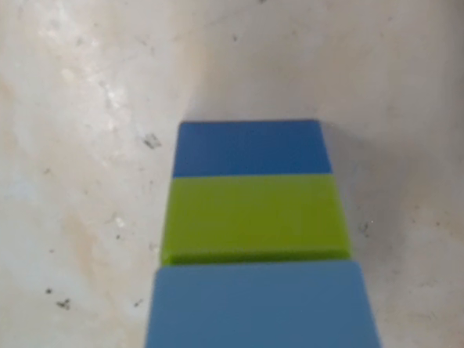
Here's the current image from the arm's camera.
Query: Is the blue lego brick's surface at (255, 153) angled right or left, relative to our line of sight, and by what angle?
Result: 0°
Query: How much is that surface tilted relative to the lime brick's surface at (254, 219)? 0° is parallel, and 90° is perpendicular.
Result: 8°
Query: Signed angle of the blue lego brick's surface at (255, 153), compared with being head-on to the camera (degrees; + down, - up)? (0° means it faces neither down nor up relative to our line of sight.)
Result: -58
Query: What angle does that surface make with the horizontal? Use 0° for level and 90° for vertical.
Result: 87°
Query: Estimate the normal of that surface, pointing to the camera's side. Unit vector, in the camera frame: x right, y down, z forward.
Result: x=-0.03, y=-0.83, z=-0.55
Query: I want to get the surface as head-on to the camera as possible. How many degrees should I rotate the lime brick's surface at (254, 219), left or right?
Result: 0°
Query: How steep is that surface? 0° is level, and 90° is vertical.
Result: 86°
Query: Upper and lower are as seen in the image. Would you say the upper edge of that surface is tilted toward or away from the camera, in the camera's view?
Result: away
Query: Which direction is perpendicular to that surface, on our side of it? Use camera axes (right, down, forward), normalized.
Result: x=-0.03, y=-0.75, z=-0.66
